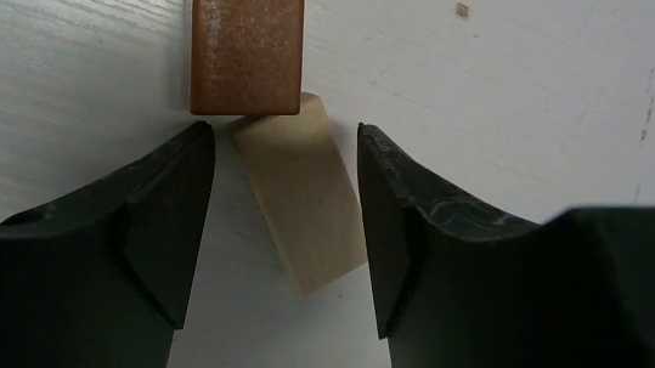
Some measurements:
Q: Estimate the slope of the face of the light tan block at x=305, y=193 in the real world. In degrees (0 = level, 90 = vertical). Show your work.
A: Normal (right, down, forward): x=0.35, y=0.26, z=-0.90
Up: x=0.36, y=0.28, z=-0.89
Result: 1°.
